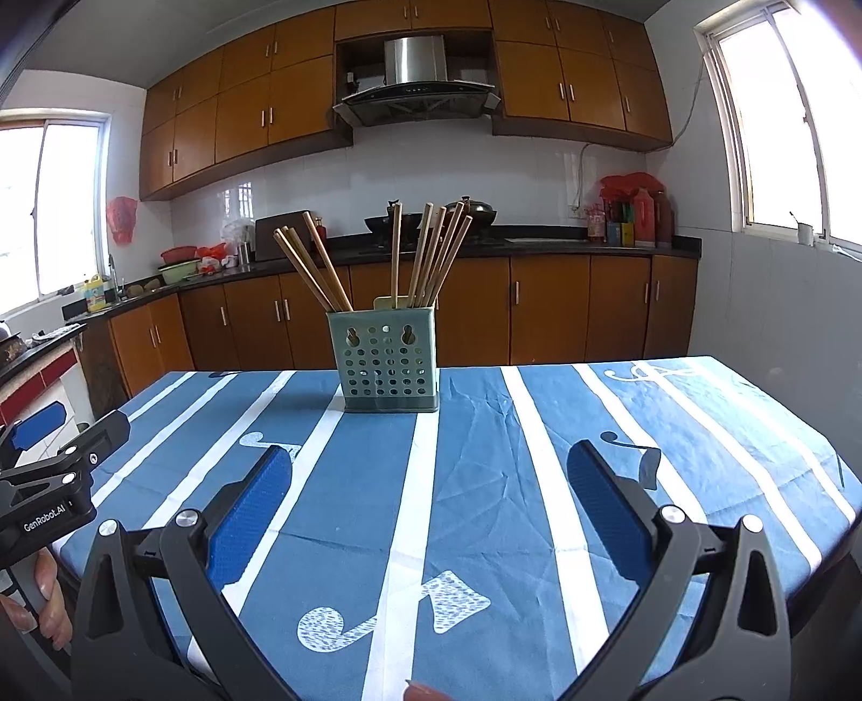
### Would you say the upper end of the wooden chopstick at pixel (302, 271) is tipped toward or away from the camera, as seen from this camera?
toward

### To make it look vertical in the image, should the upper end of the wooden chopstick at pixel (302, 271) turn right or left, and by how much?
turn it right by 35°

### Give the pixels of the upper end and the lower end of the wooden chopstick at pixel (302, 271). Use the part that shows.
(275, 229) and (331, 312)

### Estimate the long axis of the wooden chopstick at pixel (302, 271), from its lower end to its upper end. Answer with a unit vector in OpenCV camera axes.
(-0.40, -0.69, -0.60)

